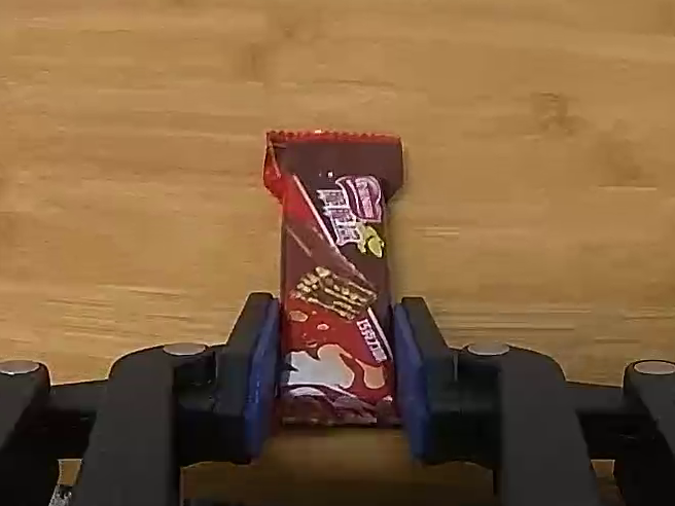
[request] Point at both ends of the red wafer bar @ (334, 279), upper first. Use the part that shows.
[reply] (331, 129) and (337, 429)
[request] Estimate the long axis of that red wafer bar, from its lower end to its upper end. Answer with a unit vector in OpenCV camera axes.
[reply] [-0.02, -0.74, 0.67]
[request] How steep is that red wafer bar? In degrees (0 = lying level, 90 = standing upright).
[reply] 2°
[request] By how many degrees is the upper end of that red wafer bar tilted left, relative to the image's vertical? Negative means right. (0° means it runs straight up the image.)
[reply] 1
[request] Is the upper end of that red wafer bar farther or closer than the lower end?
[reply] farther
